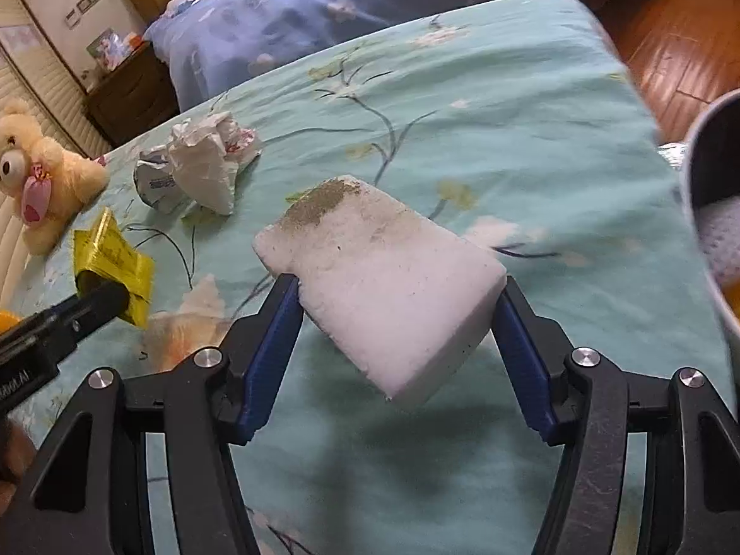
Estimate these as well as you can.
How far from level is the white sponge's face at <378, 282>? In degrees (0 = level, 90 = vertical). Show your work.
Normal (right, down, forward): x=-0.28, y=-0.51, z=-0.81
Up: x=-0.43, y=-0.47, z=-0.77
Result: 9°.
